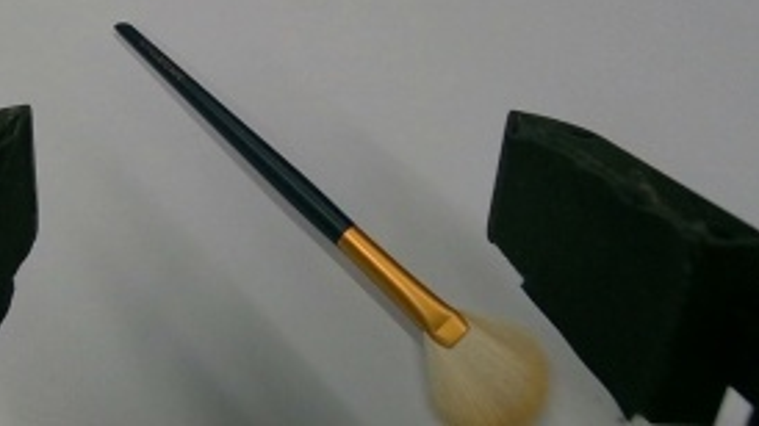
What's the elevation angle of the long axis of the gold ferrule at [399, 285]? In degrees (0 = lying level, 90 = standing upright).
3 degrees

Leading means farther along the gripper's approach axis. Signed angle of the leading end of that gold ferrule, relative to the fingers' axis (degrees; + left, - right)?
40

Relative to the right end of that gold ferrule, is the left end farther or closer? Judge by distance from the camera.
Farther

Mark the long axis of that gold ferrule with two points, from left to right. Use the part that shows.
[343, 234] and [460, 340]

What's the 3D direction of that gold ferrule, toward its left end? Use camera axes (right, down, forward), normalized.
x=-0.73, y=-0.62, z=0.28

